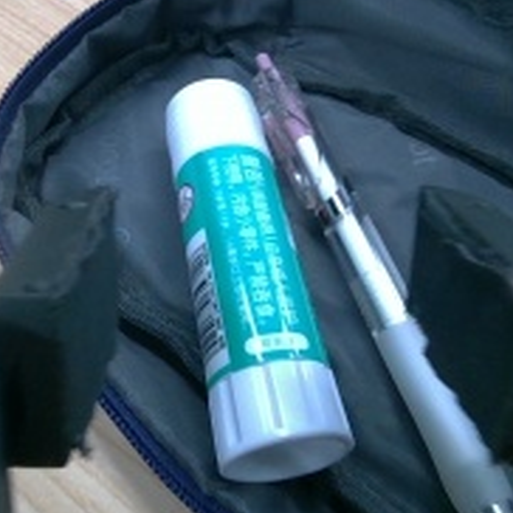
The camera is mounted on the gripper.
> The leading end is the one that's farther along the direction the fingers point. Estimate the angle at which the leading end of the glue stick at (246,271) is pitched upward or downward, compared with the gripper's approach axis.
34° up
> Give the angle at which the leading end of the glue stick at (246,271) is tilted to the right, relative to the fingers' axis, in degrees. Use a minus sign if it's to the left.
-12
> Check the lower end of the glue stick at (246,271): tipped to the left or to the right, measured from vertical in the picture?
right
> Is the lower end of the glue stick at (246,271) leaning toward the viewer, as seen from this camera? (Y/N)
Y
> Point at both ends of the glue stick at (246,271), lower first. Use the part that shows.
(294,477) and (201,80)
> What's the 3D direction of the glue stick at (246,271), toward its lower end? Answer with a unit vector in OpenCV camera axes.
x=0.20, y=0.83, z=-0.52
